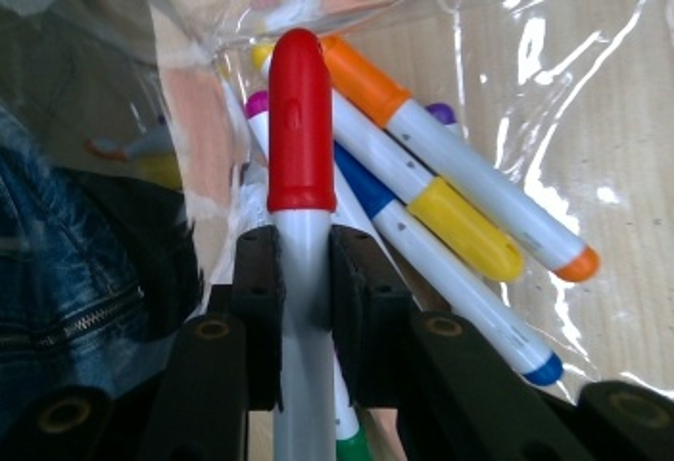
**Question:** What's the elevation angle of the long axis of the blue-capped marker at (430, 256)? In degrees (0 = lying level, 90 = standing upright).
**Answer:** 9 degrees

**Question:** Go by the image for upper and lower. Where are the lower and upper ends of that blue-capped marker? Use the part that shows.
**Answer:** (554, 382) and (328, 153)

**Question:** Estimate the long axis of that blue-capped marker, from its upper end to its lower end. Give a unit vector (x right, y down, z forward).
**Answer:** [0.69, 0.73, -0.02]

